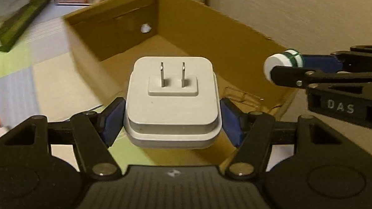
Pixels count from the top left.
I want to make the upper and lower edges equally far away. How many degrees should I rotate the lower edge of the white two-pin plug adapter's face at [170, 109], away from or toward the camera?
Turn it 32 degrees away from the camera.
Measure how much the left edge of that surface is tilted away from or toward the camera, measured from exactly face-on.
0 degrees.
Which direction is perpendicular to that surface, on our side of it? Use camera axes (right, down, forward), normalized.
(0.05, -0.54, -0.84)
